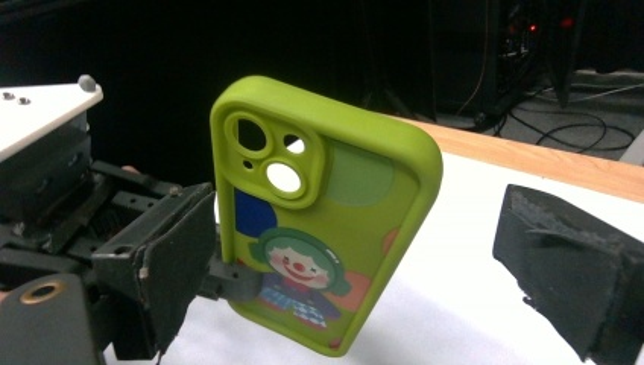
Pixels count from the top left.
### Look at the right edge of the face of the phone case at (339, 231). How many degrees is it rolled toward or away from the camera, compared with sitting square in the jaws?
Toward by 20°.

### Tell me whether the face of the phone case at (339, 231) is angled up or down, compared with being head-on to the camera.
Down.

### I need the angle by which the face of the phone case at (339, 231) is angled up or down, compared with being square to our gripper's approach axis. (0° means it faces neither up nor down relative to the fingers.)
Down by 21°.

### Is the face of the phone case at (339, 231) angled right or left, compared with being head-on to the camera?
Left.

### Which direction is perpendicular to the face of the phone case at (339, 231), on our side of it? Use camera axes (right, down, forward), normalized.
(-0.34, 0.59, -0.73)

